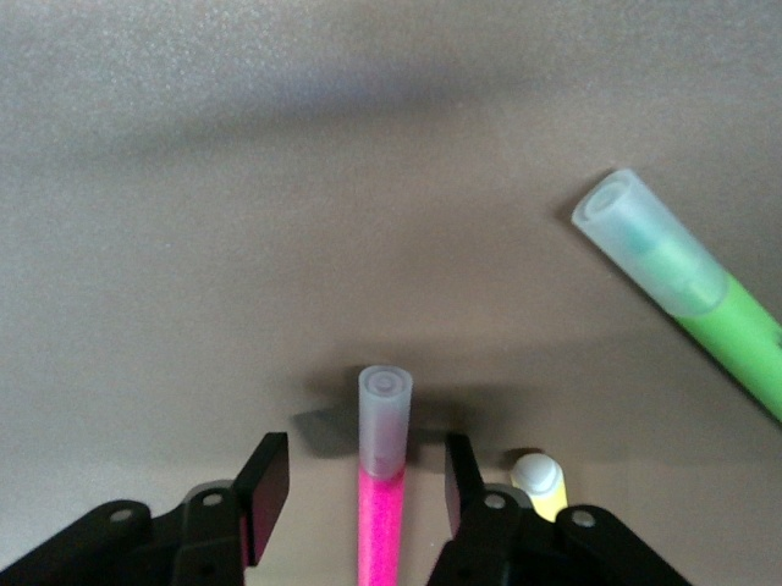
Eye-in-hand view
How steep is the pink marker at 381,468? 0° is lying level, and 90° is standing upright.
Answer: 0°
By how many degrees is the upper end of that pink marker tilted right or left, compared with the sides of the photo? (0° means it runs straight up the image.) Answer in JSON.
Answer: {"direction": "right", "degrees": 2}
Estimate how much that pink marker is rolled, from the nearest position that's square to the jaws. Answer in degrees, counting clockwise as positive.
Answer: 4
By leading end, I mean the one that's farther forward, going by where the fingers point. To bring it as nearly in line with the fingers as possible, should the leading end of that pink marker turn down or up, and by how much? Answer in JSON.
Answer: {"turn": "up", "degrees": 64}
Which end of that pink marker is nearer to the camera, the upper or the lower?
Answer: The upper end
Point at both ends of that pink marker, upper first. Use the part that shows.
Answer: 385,366 and 377,585
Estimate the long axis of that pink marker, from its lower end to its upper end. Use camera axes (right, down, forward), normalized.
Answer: (0.04, -0.86, -0.51)
